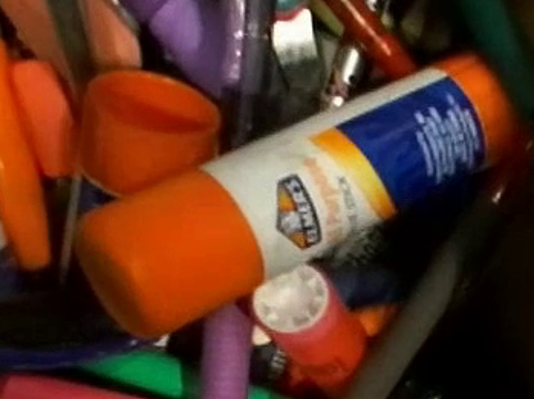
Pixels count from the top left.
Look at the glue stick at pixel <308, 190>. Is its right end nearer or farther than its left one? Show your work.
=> Ends: right <505, 94>; left <97, 294>
Axis, left to right (right, down, forward): x=0.82, y=-0.43, z=0.37
Result: farther
